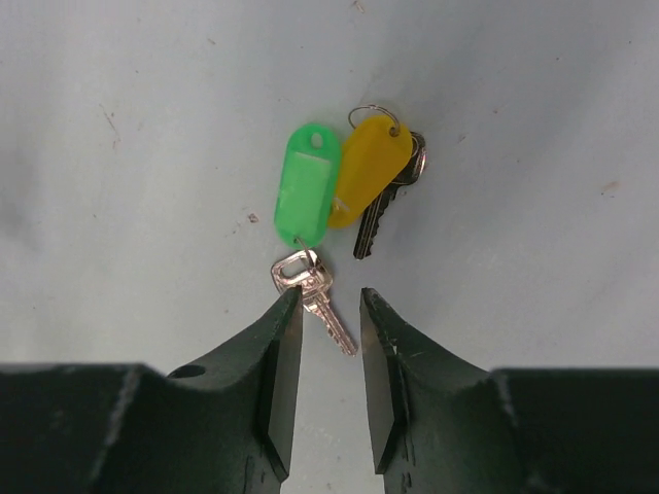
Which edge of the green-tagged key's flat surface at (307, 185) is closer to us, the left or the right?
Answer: The right edge
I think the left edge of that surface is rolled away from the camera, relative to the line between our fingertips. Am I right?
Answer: Yes
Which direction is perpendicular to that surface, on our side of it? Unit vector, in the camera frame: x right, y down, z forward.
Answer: [-0.32, 0.24, -0.92]
